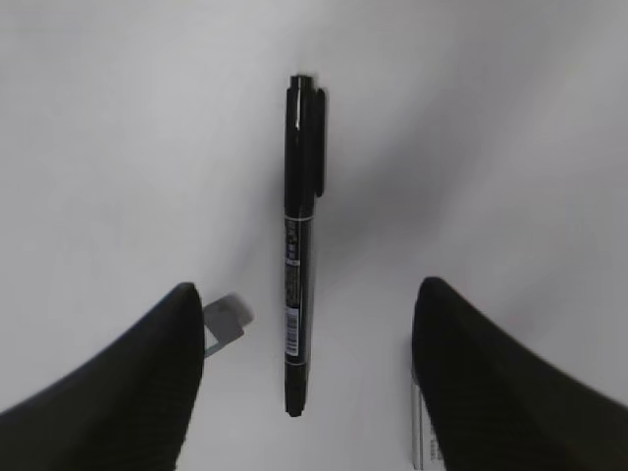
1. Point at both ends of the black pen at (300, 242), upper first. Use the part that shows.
(306, 76) and (294, 416)
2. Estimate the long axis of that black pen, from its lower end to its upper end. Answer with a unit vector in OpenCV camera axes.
(0.04, -0.93, -0.36)
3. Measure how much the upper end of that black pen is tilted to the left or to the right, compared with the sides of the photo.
2 degrees to the right
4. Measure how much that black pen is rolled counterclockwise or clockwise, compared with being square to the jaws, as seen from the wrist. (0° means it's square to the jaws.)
2 degrees clockwise
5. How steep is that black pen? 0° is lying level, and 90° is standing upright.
0 degrees
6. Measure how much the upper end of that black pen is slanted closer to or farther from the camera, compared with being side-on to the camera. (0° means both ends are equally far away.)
25 degrees closer to the camera
